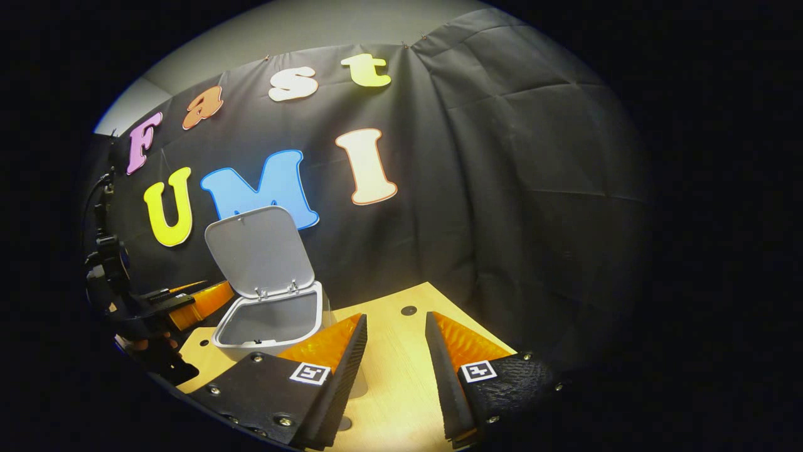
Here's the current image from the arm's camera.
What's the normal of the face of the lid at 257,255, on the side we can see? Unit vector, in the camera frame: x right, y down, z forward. (0.40, 0.23, -0.89)
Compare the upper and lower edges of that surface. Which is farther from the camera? Lower
